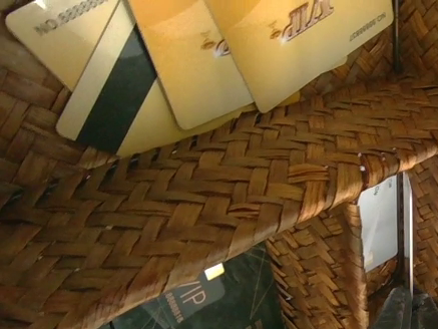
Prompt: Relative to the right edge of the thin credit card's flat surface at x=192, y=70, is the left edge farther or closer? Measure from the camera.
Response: Closer

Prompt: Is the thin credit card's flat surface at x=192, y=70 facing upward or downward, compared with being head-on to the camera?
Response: Down

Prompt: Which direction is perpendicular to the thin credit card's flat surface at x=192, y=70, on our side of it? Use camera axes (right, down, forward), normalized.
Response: x=0.42, y=0.34, z=-0.84

